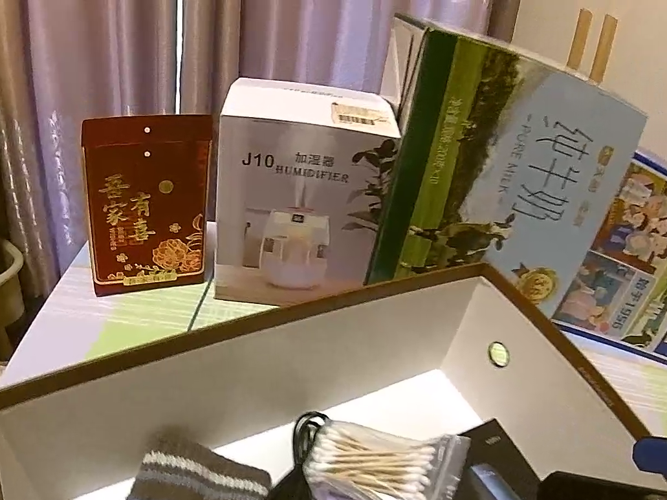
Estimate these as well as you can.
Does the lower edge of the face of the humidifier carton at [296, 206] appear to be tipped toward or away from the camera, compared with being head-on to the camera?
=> Away from the camera
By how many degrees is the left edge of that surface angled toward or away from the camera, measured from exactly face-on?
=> 0 degrees
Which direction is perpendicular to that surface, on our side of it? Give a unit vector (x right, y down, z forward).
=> [0.05, 0.53, -0.85]
